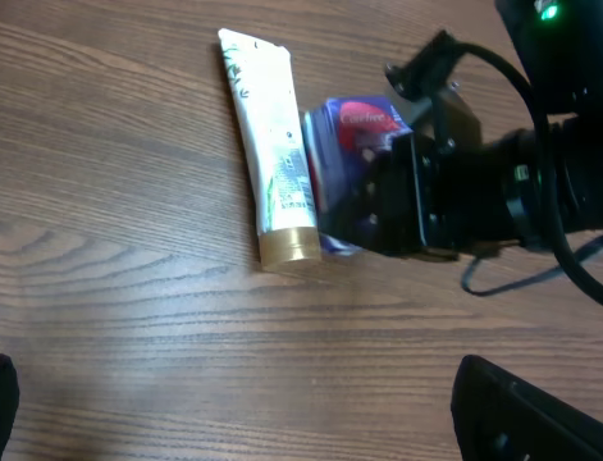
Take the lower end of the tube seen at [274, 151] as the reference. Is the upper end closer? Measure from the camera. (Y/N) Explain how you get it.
Ends: upper [252, 22]; lower [294, 269]
Axis, lower to upper (right, down, forward): x=-0.17, y=-0.95, z=0.25
Result: N

